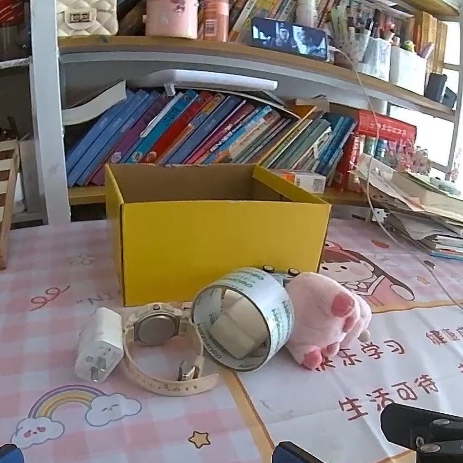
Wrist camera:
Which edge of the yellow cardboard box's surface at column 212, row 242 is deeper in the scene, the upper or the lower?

lower

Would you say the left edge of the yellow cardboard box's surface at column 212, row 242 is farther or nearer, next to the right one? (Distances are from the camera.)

nearer

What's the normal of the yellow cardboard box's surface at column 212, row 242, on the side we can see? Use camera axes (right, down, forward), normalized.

x=0.35, y=0.37, z=-0.86

